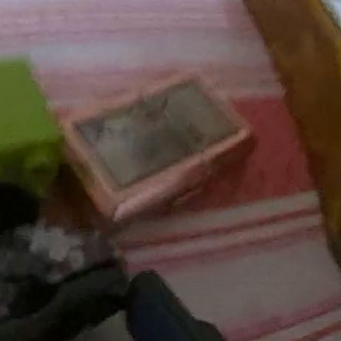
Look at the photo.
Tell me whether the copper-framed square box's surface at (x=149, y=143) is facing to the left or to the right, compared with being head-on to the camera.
to the right
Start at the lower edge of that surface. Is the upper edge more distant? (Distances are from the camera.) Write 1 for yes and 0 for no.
1
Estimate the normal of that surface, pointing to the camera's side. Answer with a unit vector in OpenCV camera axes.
(0.34, -0.56, -0.75)
